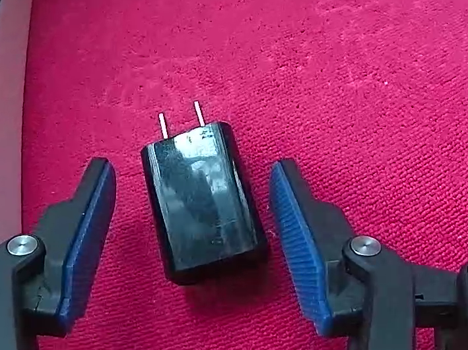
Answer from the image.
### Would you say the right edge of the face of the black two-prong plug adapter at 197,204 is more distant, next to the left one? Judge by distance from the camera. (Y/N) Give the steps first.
Normal (right, down, forward): x=-0.14, y=-0.33, z=-0.93
Result: N

